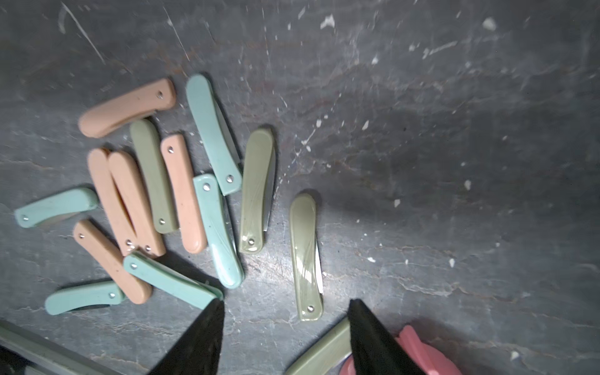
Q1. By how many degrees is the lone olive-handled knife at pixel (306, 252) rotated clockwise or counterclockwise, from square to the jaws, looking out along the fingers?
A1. 5° counterclockwise

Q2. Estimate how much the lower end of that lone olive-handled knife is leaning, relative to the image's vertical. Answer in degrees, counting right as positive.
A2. 4

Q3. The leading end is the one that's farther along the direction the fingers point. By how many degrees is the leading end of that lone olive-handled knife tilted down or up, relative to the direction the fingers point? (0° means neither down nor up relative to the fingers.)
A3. 66° up

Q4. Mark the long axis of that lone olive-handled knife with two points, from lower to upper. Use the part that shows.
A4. (310, 320) and (302, 193)

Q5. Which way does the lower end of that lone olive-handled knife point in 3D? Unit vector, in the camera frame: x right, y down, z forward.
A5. (0.07, 1.00, 0.05)

